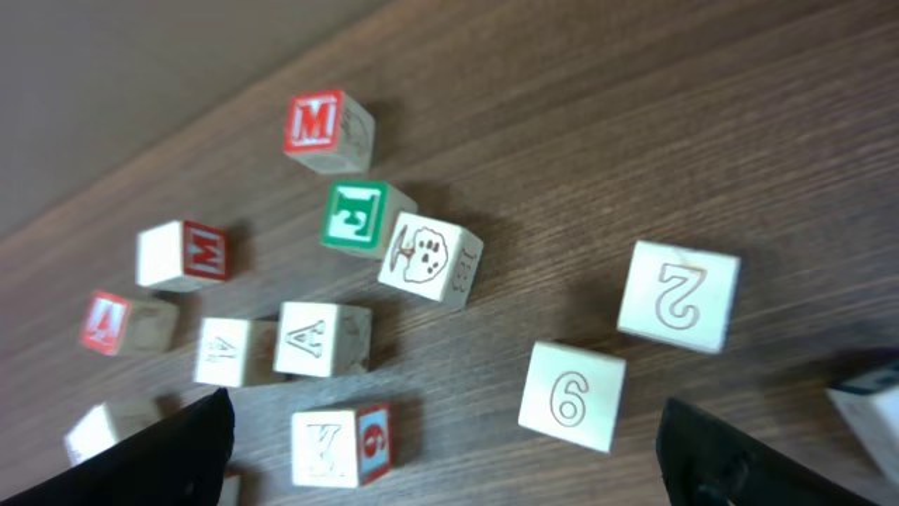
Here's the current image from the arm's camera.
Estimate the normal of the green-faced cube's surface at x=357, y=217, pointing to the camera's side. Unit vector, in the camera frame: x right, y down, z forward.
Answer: [-0.35, -0.20, -0.92]
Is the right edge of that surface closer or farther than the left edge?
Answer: Closer.
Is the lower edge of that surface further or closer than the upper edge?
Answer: Closer.
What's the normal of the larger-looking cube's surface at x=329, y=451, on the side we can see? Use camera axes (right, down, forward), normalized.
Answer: [-0.31, -0.08, -0.95]
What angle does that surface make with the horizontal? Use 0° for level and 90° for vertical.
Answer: 7 degrees.
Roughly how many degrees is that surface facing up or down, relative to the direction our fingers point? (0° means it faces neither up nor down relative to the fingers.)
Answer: 29 degrees up.
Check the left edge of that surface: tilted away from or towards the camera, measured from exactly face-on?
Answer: Away.
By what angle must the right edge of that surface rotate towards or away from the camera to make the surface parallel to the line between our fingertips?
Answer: Turn it 18 degrees away from the camera.
